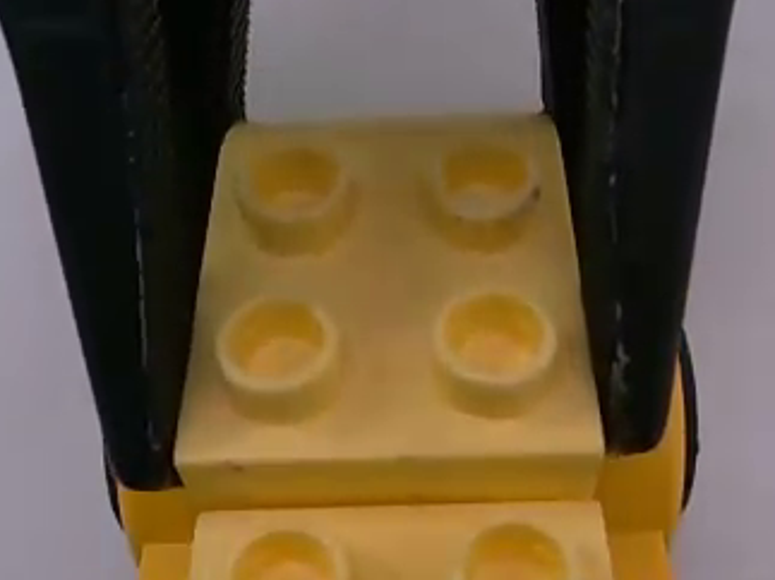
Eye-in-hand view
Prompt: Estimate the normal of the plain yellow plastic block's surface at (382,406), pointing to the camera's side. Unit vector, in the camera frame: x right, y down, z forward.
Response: x=-0.06, y=-0.61, z=-0.79

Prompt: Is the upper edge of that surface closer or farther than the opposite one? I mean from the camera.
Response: Farther.

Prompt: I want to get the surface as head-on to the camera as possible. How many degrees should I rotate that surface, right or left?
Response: Turn it 4° right.

